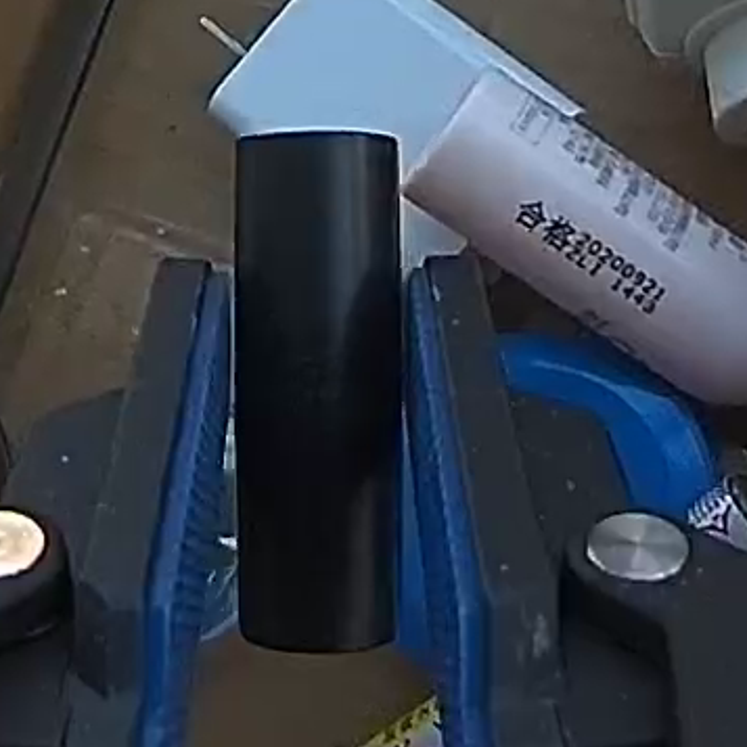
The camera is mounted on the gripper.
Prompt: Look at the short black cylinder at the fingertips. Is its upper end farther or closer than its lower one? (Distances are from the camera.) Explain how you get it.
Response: Ends: upper 319,133; lower 315,652
Axis, lower to upper (right, down, forward): x=0.01, y=-0.99, z=-0.16
Result: Closer.

